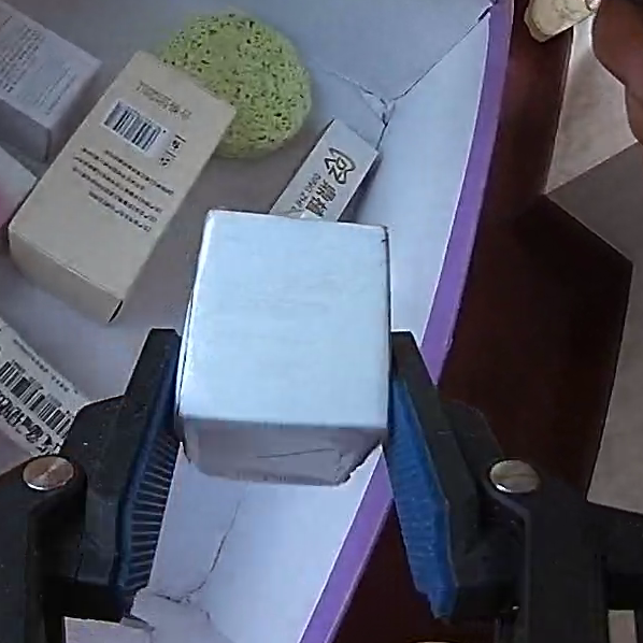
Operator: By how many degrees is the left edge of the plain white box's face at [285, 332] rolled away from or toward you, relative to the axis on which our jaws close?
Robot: 5 deg toward
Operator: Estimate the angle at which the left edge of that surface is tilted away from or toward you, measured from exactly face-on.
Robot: 7 deg toward
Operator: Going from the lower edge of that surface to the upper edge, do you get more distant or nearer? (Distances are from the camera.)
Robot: more distant
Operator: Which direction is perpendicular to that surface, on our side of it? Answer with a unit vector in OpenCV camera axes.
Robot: [0.16, -0.27, -0.95]
